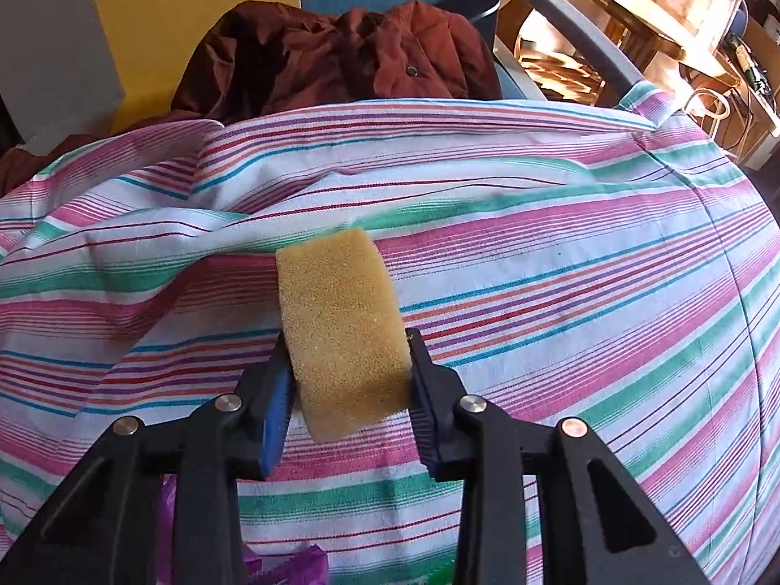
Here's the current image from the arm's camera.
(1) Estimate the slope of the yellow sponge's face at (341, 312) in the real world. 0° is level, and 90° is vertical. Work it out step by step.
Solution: Normal (right, down, forward): [0.05, -0.38, -0.93]
Up: [0.11, -0.30, -0.95]
Result: 6 degrees
